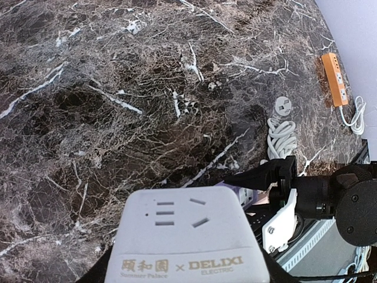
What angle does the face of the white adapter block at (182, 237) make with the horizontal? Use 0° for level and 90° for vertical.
64°.
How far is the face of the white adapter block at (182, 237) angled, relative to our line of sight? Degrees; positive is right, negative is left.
-1
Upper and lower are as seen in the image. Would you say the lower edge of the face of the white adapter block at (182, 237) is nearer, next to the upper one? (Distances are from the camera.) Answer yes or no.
Yes.
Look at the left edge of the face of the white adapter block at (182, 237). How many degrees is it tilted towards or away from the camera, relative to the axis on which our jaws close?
1° towards.
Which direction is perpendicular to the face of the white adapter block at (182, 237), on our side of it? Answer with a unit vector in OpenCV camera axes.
x=0.00, y=-0.90, z=-0.43
